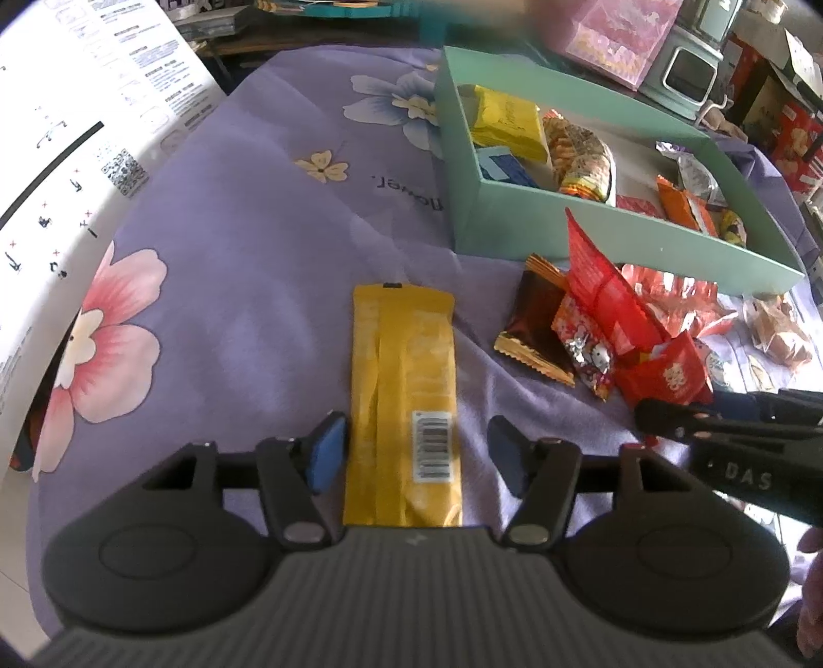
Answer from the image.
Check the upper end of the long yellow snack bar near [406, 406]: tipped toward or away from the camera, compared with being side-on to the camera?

Away.

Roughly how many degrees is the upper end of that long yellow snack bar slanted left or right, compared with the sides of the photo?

Left by 1 degree.

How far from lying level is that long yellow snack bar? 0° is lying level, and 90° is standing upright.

3 degrees.

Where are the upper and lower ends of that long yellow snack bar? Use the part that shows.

[404, 284] and [408, 527]

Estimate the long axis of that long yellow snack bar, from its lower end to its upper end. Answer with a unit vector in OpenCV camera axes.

(-0.02, -0.85, 0.52)

